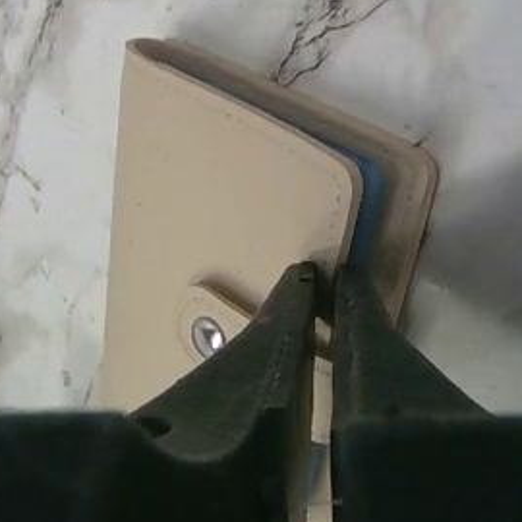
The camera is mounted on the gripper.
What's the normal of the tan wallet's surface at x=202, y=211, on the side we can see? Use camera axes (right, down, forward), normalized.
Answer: x=-0.72, y=0.29, z=-0.63
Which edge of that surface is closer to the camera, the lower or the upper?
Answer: The upper edge
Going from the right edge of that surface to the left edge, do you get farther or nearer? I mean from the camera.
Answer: Farther
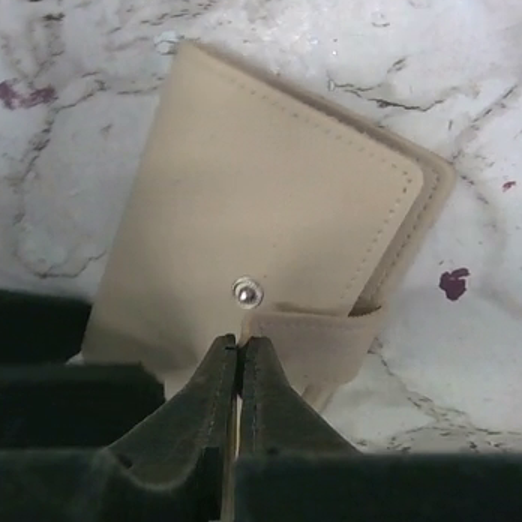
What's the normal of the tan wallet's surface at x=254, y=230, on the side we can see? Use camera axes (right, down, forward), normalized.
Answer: x=-0.45, y=0.19, z=-0.87
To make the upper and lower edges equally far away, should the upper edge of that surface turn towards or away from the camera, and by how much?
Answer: Turn it away from the camera by 9°
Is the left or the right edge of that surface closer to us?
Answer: The right edge
